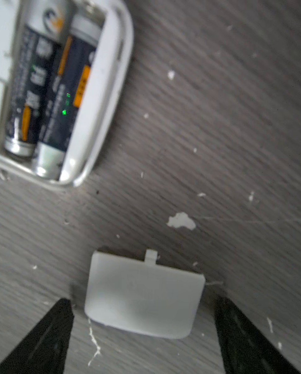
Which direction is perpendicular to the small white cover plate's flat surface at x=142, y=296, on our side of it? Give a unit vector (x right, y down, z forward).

x=-0.02, y=0.24, z=-0.97

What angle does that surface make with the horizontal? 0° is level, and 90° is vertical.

4 degrees

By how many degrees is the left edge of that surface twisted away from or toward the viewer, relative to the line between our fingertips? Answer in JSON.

{"direction": "away", "degrees": 3}

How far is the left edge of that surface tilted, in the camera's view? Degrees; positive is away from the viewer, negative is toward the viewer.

4

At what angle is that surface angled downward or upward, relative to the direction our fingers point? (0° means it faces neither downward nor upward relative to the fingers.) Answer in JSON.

{"direction": "up", "degrees": 12}

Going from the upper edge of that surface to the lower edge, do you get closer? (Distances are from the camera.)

nope

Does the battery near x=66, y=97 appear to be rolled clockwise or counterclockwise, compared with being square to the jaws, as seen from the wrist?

CW

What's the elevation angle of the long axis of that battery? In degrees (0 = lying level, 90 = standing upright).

5 degrees

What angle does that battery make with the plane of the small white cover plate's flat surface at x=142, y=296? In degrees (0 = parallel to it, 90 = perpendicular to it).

1 degree

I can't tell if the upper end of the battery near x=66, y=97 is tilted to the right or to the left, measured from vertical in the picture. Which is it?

right

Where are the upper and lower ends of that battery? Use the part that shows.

x=92, y=3 and x=43, y=177

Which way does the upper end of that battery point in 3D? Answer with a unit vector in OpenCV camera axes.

x=0.39, y=-0.89, z=-0.22

